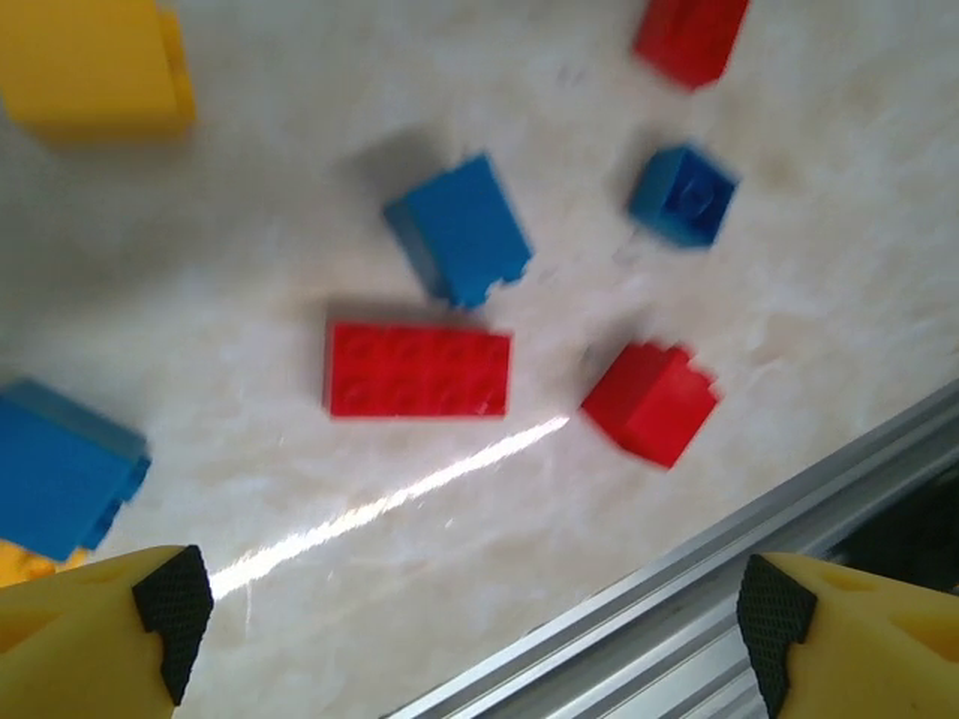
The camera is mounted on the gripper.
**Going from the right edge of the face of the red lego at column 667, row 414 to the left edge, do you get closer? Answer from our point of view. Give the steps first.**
Normal (right, down, forward): (0.38, 0.10, -0.92)
Result: Yes.

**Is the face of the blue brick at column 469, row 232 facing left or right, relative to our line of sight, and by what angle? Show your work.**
Normal (right, down, forward): (0.38, 0.12, -0.92)
Result: Right by 22°.

